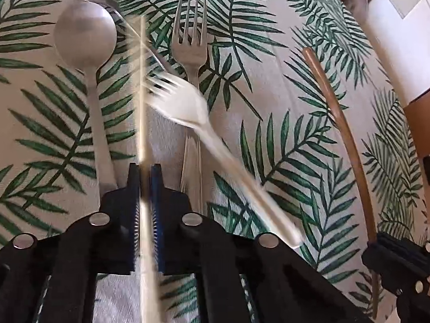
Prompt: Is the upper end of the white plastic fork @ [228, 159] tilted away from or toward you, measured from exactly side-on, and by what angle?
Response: 10° toward

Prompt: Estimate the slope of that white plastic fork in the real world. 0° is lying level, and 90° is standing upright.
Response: 2°

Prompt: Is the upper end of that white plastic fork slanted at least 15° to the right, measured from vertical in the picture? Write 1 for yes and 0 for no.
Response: 0

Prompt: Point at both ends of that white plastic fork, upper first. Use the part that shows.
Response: [155, 72] and [296, 248]

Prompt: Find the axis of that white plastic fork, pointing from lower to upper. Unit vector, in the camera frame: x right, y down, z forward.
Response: (-0.63, -0.77, -0.11)

